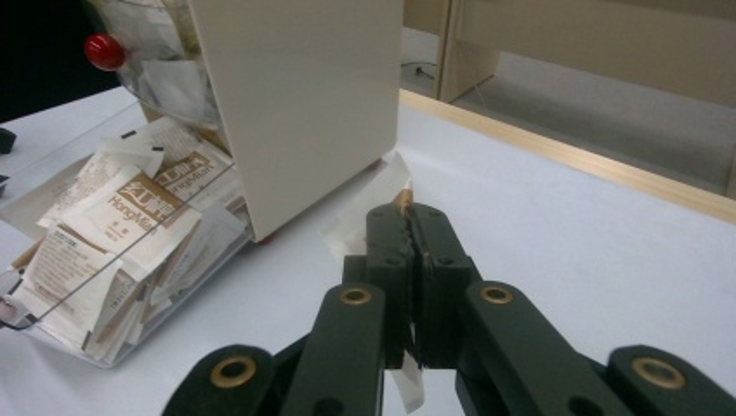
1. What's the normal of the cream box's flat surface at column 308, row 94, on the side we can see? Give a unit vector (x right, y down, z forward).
x=0.76, y=0.43, z=-0.49
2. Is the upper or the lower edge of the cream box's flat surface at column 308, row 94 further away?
the lower edge
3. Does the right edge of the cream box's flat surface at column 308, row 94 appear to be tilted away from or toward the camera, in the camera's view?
away from the camera
